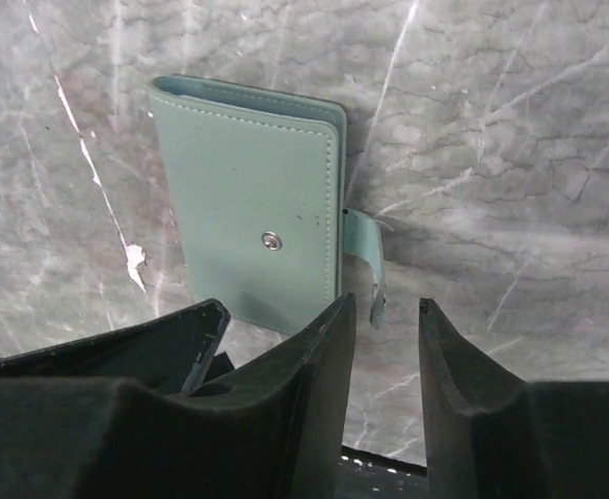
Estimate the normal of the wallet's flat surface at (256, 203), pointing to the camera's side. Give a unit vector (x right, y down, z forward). x=-0.43, y=0.56, z=-0.71
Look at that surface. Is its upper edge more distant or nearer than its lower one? Nearer.
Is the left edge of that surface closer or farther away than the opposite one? Farther away.
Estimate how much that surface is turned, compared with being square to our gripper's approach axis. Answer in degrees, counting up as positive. 15
